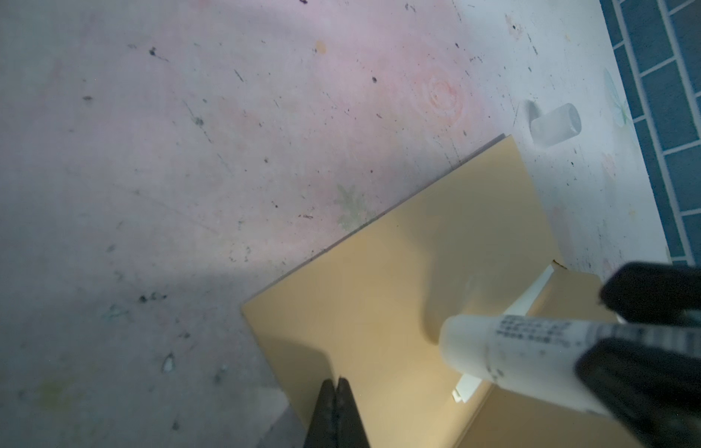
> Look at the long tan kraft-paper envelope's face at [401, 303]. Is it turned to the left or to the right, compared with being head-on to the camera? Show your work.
Normal (right, down, forward): [0.50, -0.23, -0.83]
Result: to the right
